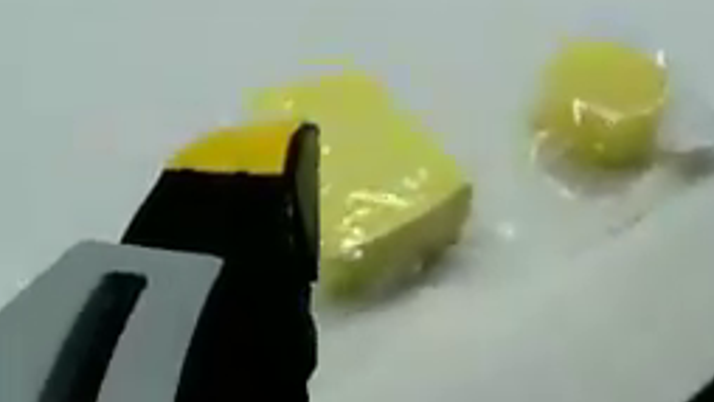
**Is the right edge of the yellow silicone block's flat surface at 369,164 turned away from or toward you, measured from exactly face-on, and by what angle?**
Away by 13°

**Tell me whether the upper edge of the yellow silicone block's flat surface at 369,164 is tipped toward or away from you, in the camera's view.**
Away

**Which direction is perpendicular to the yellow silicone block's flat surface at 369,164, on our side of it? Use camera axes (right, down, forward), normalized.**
x=0.15, y=-0.56, z=-0.81

